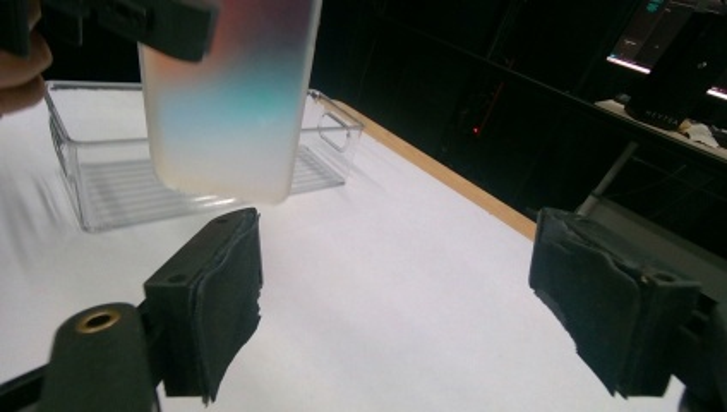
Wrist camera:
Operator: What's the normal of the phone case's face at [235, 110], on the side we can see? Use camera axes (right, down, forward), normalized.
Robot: (0.03, 0.59, -0.81)
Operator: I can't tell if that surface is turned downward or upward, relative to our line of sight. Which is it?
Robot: downward
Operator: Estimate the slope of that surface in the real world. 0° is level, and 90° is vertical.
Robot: 88 degrees
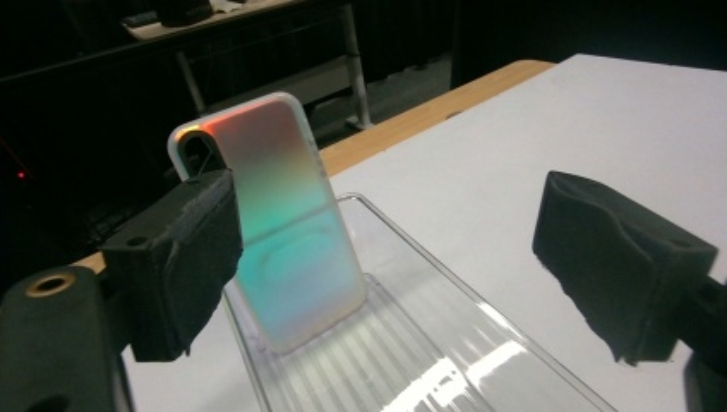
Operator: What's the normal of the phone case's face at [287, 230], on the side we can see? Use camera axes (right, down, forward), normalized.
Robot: (0.43, 0.20, -0.88)
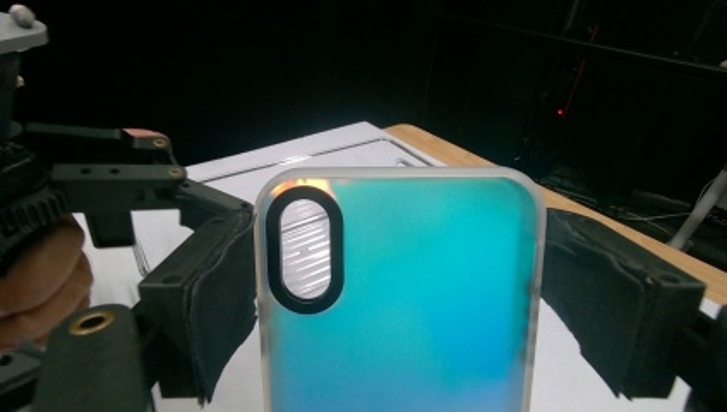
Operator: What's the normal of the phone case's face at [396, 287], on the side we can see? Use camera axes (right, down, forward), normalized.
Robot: (0.02, 0.07, -1.00)
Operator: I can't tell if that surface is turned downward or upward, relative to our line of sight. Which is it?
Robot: downward
